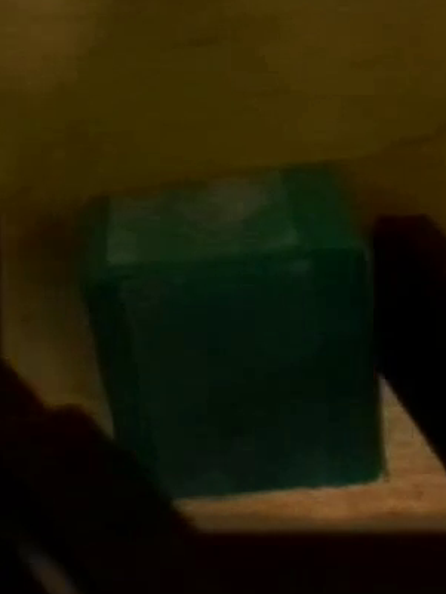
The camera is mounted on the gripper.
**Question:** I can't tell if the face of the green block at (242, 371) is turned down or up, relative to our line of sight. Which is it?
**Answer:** Down.

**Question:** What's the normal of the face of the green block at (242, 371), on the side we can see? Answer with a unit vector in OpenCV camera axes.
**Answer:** x=0.07, y=0.40, z=-0.91

